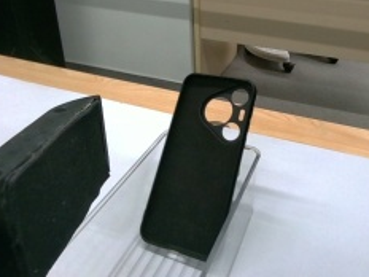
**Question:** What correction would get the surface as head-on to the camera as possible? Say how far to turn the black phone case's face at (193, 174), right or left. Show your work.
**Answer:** Normal (right, down, forward): x=-0.34, y=-0.20, z=-0.92
Result: Turn it 19° right

